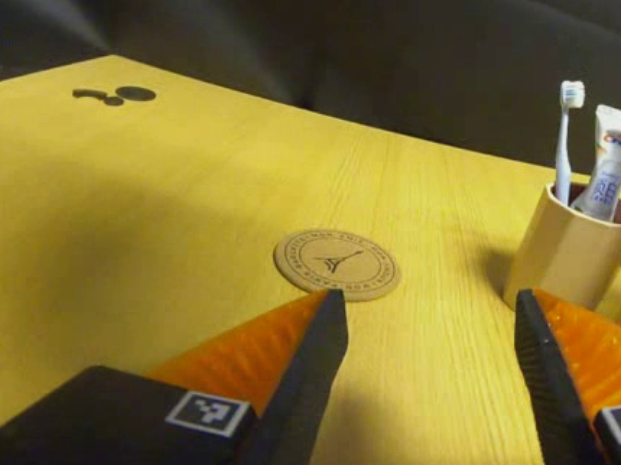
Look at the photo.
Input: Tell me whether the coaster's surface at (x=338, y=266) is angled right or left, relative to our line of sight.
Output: Right
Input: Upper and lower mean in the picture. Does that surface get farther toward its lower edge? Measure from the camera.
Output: No
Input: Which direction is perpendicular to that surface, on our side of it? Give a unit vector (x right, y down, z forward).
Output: x=0.17, y=-0.80, z=-0.57
